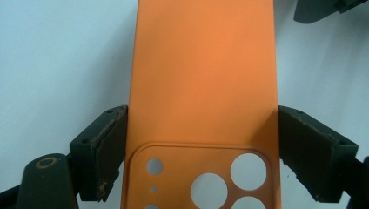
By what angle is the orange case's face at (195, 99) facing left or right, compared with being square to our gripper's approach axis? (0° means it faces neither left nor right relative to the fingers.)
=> 1° right
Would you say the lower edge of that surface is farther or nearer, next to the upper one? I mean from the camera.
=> Nearer
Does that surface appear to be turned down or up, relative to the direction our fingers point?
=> Up
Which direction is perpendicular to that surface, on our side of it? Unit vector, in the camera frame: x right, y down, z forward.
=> x=0.02, y=-0.17, z=-0.99
